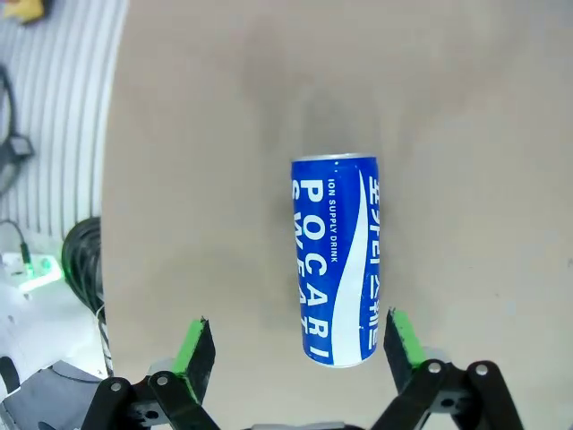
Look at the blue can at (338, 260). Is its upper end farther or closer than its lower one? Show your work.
Ends: upper (333, 155); lower (339, 367)
Axis, lower to upper (right, down, forward): [-0.07, -0.98, -0.19]
Result: closer
